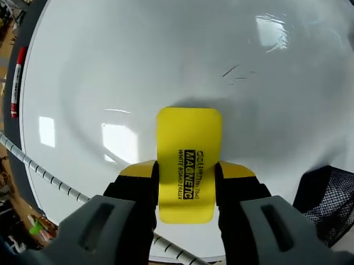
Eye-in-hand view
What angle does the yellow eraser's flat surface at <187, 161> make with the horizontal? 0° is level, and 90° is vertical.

3 degrees

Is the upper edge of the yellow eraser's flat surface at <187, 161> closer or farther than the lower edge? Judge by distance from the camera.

Closer

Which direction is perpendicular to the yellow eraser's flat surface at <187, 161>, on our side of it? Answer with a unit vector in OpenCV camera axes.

[-0.05, 0.08, -1.00]

